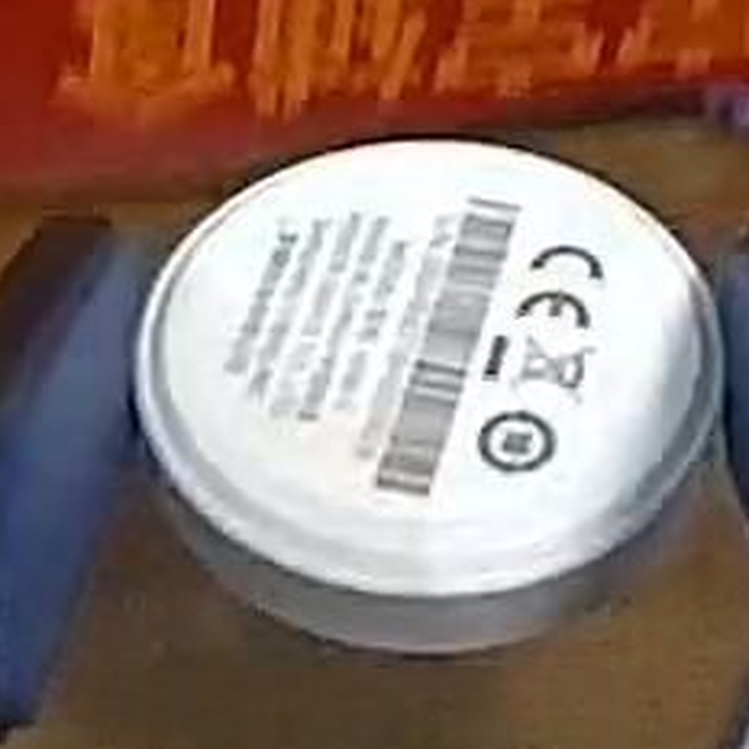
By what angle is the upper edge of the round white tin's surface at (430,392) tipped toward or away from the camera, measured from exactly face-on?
39 deg away
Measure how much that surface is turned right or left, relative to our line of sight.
3 deg left
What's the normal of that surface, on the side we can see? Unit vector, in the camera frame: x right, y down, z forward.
(-0.05, -0.63, -0.77)
